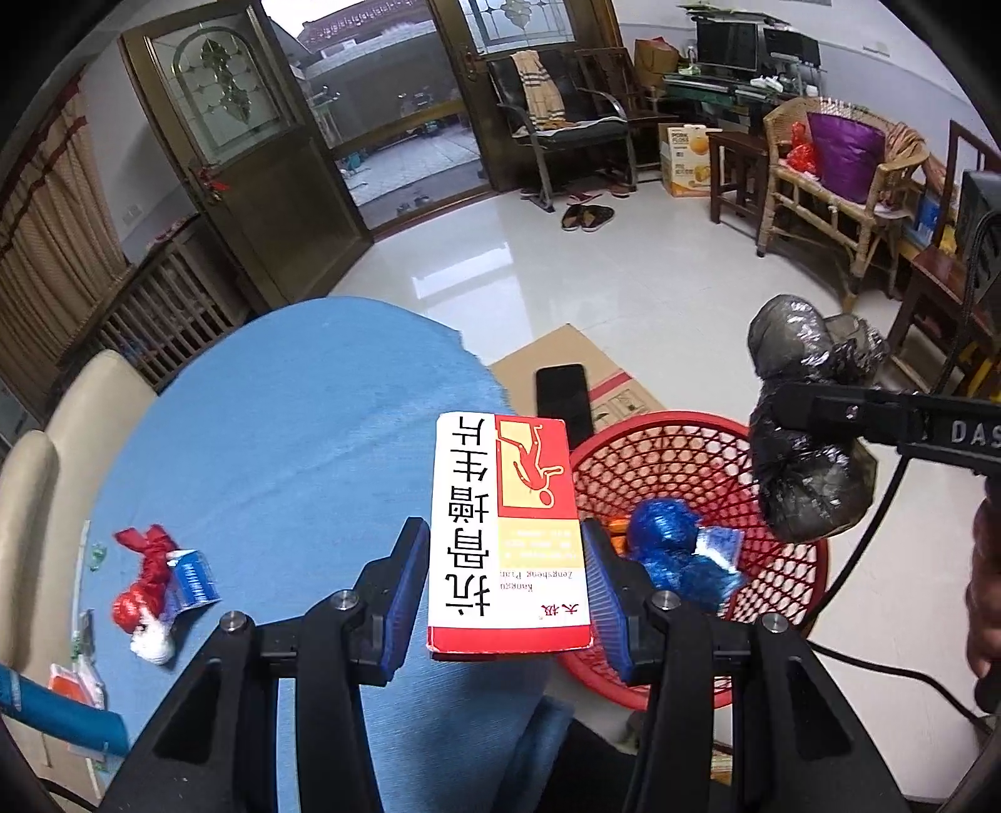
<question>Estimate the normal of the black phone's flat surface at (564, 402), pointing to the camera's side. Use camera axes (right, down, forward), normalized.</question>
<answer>(-0.23, -0.60, -0.77)</answer>
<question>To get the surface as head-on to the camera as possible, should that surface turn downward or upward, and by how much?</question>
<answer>turn it down by 38 degrees</answer>
